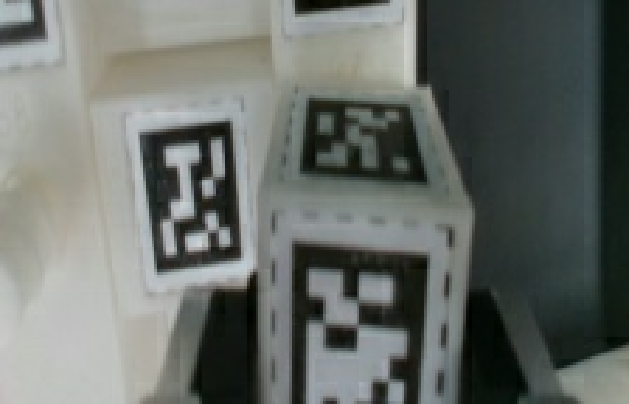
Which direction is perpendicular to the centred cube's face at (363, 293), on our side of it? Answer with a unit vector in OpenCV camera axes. [-0.01, 0.38, -0.93]
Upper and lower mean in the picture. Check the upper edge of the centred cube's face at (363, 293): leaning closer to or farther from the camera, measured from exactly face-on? closer
